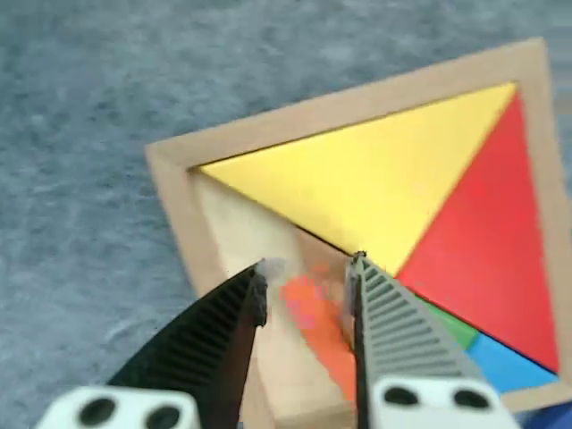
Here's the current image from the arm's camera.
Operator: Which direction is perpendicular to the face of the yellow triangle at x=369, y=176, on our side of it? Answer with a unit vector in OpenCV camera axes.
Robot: x=0.02, y=0.22, z=-0.97
